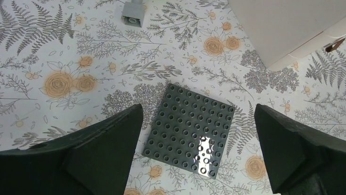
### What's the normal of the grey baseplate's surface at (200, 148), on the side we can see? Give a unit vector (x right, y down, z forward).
[0.08, -0.15, -0.99]

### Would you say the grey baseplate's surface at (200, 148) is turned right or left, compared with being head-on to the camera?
Right.

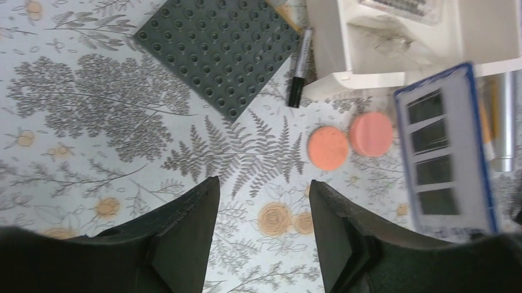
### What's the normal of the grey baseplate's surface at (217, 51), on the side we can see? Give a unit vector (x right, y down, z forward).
[0.26, 0.00, -0.97]

